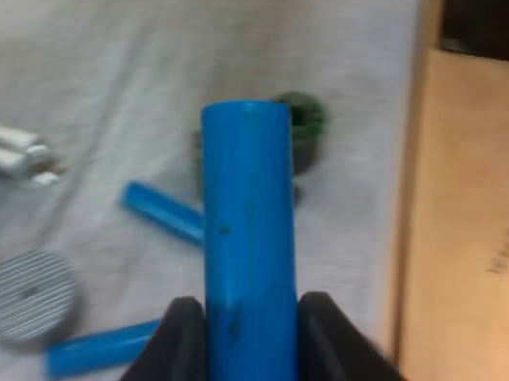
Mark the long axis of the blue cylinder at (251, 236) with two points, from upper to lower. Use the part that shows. (246, 101) and (256, 380)
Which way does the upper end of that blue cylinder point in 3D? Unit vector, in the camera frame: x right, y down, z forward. x=-0.03, y=-1.00, z=0.05
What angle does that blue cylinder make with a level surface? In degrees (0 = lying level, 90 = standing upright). 27 degrees
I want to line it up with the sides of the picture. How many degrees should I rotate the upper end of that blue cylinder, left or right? Turn it right by 2 degrees
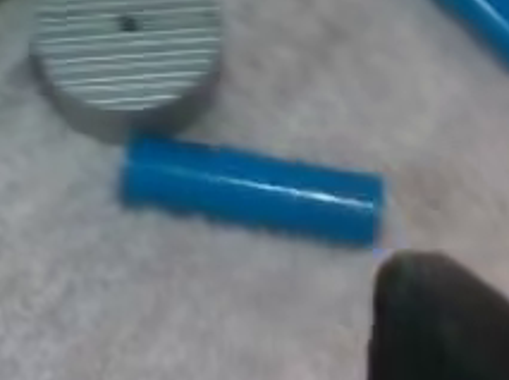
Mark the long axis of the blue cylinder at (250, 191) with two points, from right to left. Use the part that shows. (382, 219) and (123, 164)
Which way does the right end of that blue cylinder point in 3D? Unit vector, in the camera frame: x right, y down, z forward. x=0.98, y=0.19, z=-0.01
